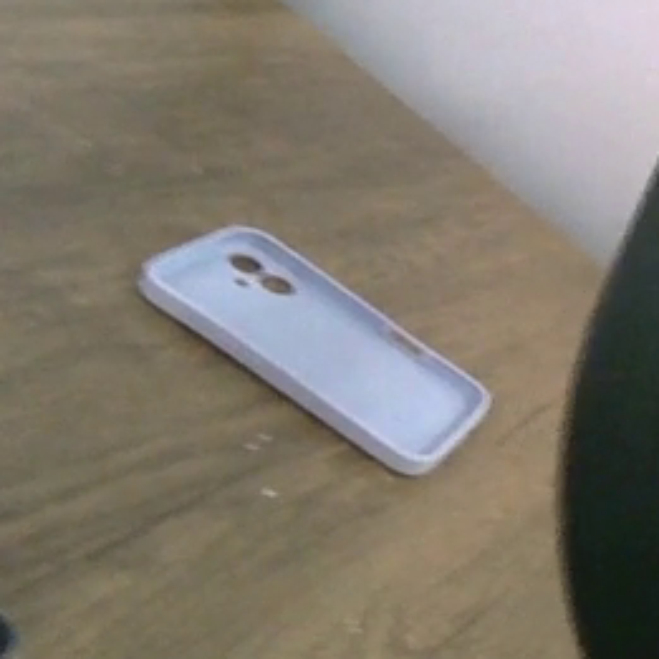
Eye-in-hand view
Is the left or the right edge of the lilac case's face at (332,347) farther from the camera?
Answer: Right.
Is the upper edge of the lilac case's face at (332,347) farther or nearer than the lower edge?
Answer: Farther.
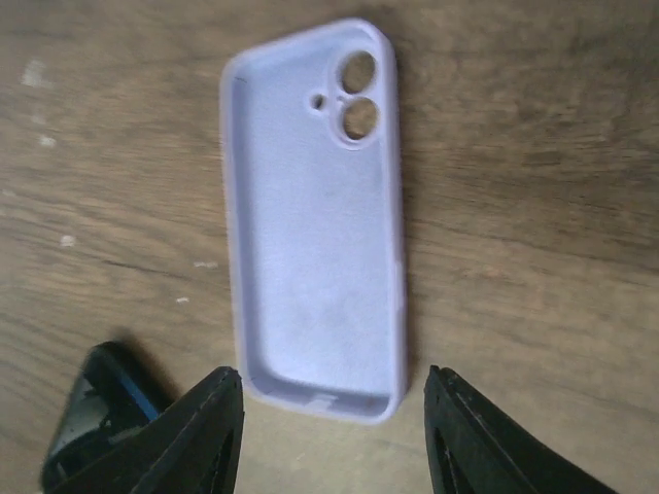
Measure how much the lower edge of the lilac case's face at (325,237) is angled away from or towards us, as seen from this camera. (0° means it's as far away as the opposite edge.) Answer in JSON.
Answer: {"direction": "away", "degrees": 4}
